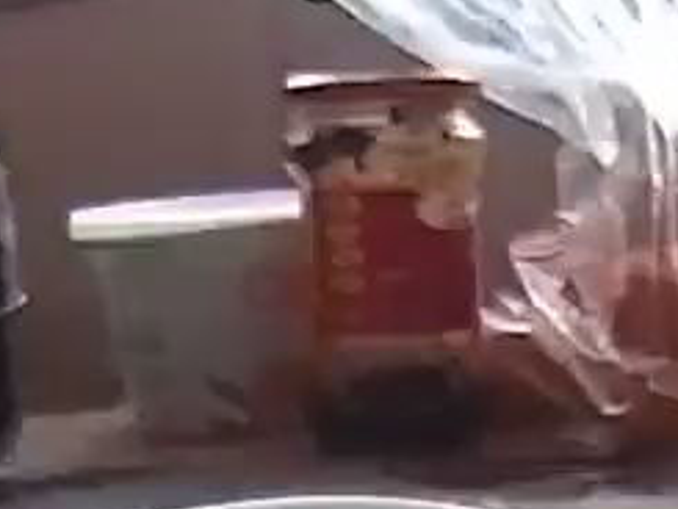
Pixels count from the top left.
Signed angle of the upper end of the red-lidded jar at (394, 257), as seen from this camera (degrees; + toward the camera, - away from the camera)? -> 6
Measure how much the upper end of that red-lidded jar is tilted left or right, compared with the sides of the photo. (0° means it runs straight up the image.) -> Left by 3°
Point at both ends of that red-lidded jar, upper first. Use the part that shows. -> (383, 71) and (404, 445)
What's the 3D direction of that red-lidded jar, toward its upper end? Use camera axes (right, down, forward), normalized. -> [-0.06, -0.99, -0.10]
